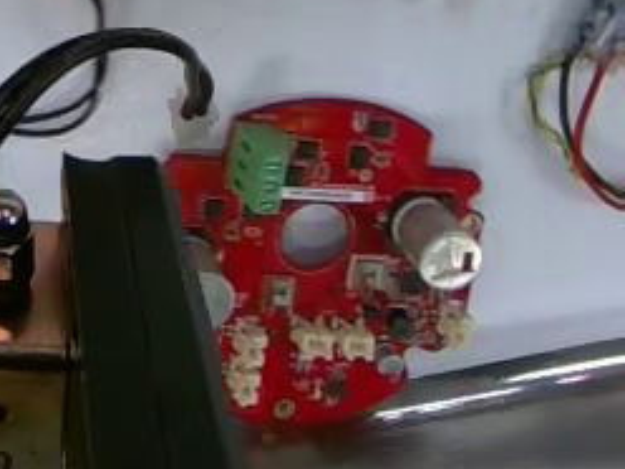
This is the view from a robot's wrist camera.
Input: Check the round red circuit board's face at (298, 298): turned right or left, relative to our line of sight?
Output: Right.
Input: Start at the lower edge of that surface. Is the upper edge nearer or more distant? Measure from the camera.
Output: Nearer.
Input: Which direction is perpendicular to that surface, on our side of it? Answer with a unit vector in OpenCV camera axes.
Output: (0.37, 0.53, -0.76)
